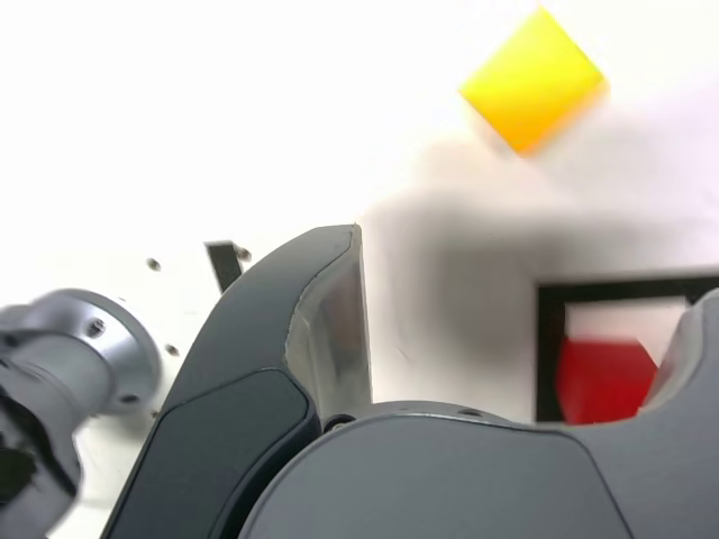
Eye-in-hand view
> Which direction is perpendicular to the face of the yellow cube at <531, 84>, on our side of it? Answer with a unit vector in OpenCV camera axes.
(-0.19, 0.41, -0.89)
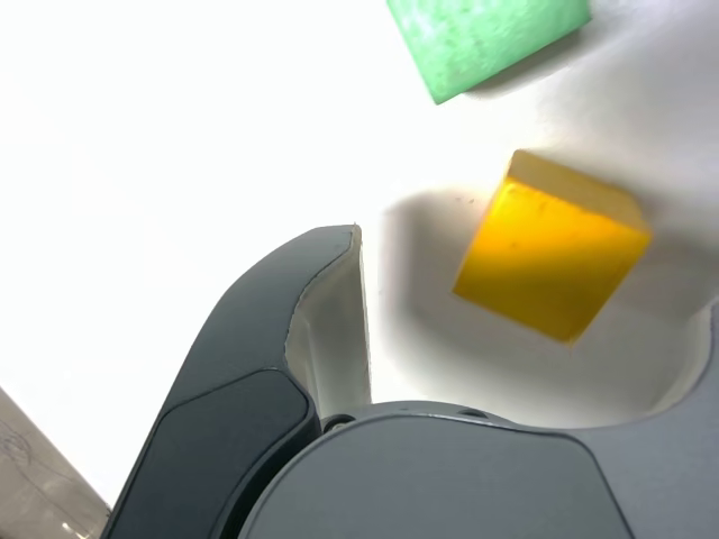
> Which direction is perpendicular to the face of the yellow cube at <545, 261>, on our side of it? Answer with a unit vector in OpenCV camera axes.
(-0.36, 0.44, -0.82)
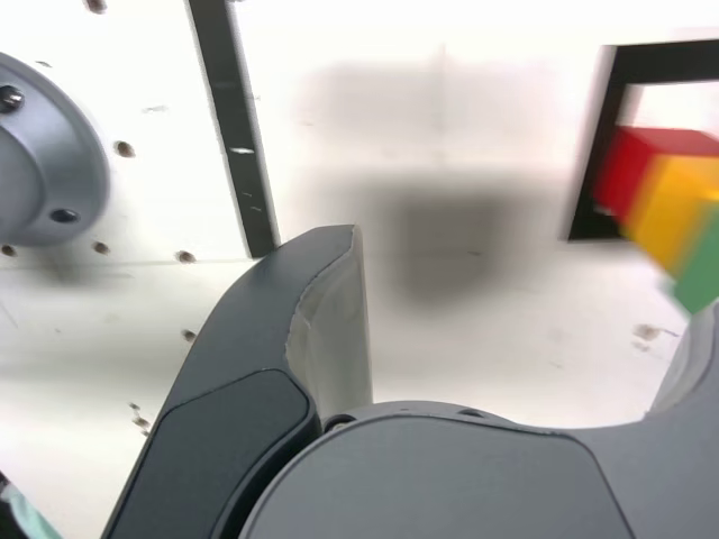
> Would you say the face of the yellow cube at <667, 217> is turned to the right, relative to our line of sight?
no
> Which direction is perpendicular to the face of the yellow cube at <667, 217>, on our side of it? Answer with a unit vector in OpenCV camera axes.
(-1.00, -0.02, -0.02)
